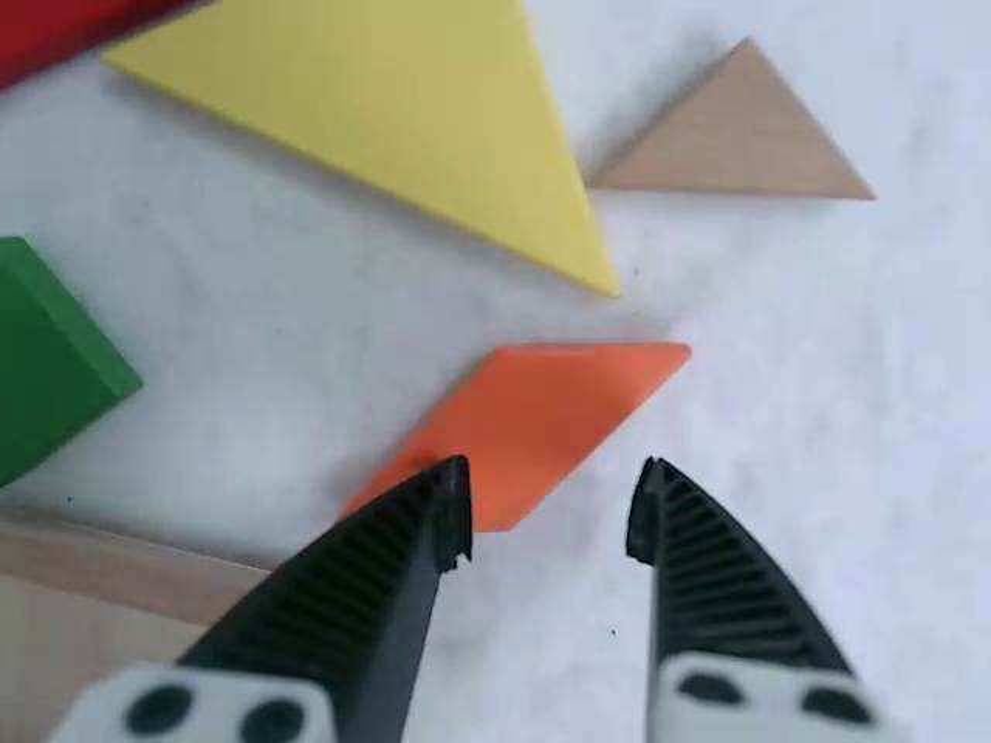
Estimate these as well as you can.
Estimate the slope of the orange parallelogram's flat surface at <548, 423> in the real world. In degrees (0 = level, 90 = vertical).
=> 2°
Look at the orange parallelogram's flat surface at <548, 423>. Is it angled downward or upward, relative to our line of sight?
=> Downward
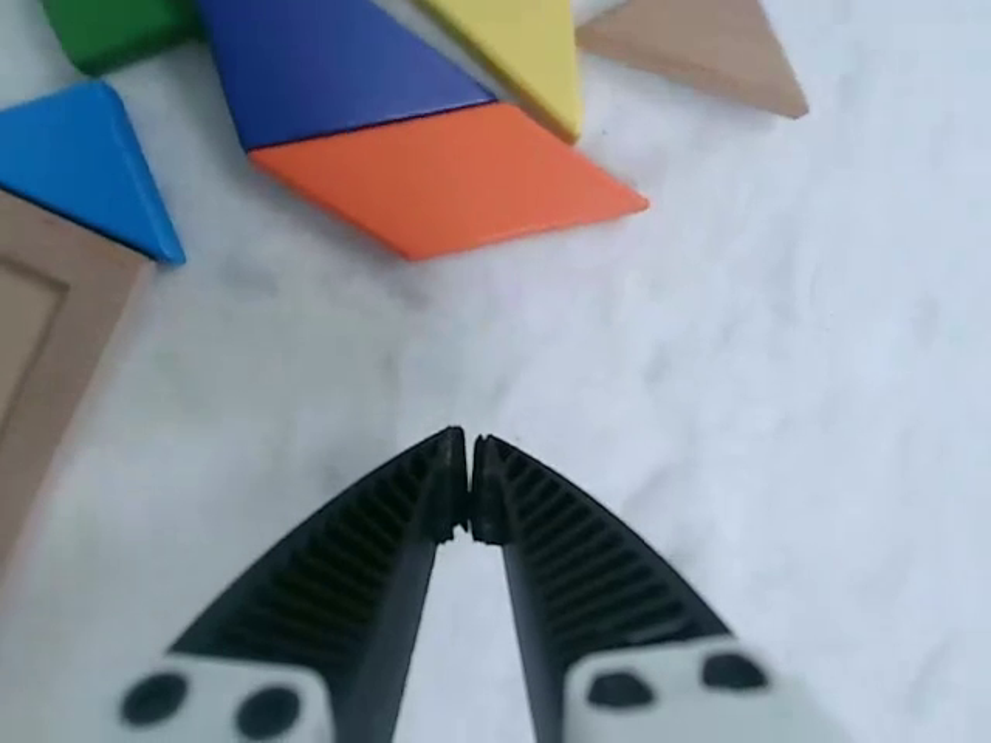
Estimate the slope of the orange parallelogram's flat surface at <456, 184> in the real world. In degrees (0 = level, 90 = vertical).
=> 2°
